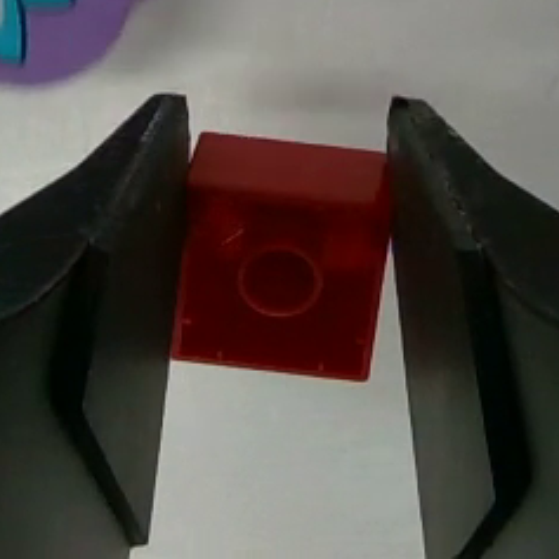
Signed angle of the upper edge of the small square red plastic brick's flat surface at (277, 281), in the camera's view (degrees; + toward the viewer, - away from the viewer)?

30

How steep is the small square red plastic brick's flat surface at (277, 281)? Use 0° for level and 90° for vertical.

7°

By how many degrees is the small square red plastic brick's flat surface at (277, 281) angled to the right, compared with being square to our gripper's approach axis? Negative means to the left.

-7

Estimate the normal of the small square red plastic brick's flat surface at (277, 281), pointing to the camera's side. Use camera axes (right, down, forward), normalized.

x=-0.12, y=0.49, z=-0.86

